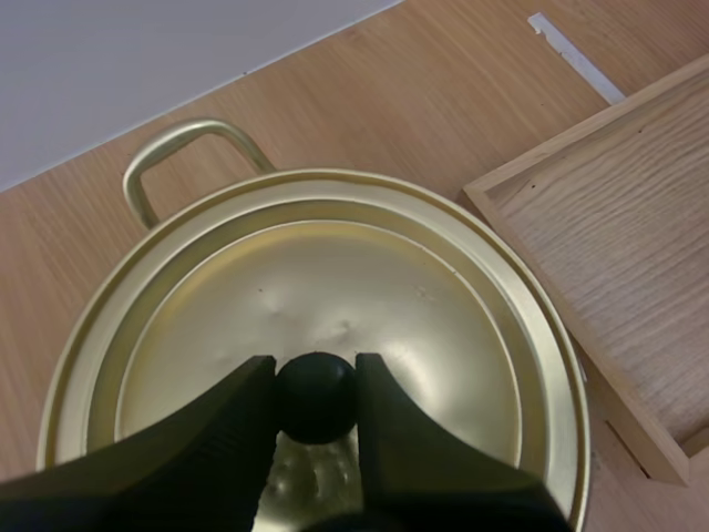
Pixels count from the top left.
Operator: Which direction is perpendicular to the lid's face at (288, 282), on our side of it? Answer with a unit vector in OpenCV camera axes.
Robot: x=-0.03, y=-0.36, z=-0.93
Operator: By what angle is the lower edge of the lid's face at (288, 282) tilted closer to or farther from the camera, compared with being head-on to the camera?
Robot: Closer to the camera by 19 deg
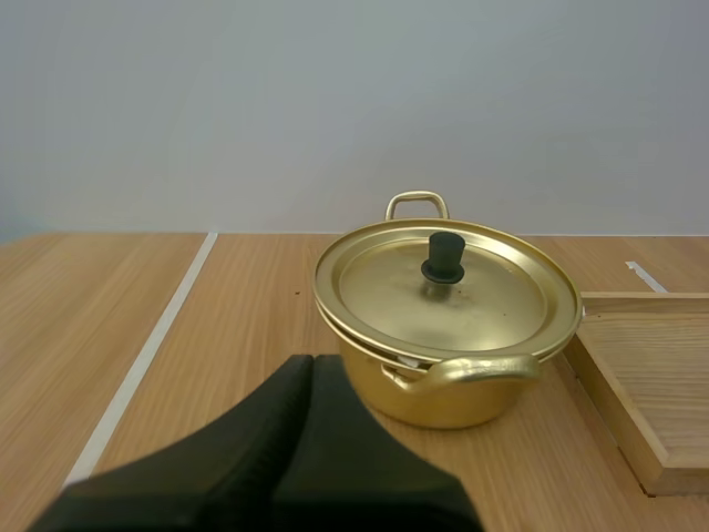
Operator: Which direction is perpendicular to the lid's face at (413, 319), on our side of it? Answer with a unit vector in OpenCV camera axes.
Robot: x=0.00, y=-0.88, z=-0.48
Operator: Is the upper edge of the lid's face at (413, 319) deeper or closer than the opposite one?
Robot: Deeper
